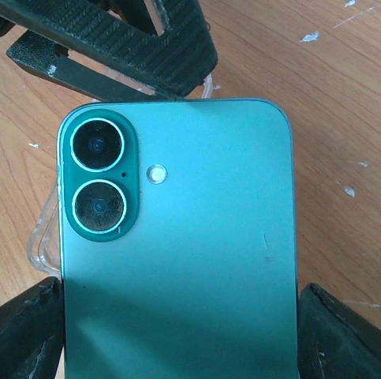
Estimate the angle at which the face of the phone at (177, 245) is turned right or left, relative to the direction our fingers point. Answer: Right by 2°.
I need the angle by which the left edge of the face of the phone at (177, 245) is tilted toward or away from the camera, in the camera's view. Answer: Toward by 1°.
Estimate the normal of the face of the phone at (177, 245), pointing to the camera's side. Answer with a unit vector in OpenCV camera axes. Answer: x=0.05, y=-0.10, z=-0.99
